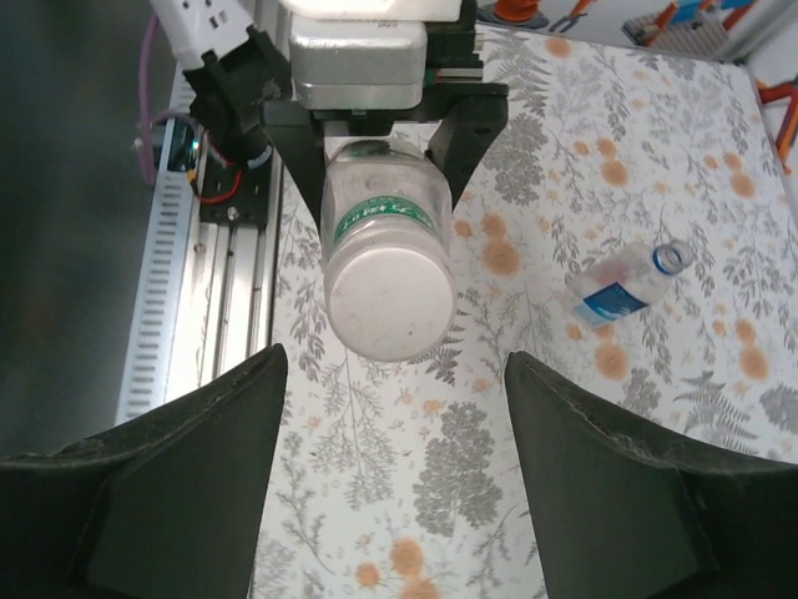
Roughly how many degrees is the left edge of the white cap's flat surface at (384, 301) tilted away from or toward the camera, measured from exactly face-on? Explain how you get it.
Normal (right, down, forward): (0.07, 0.38, -0.92)
Result: Toward by 3 degrees
